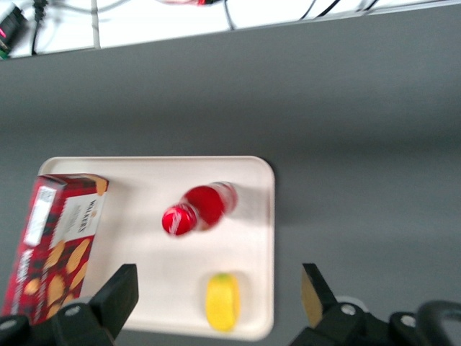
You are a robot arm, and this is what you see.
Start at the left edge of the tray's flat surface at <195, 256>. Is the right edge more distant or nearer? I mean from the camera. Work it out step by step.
Normal (right, down, forward): x=-0.15, y=0.00, z=-0.99
Result: Nearer
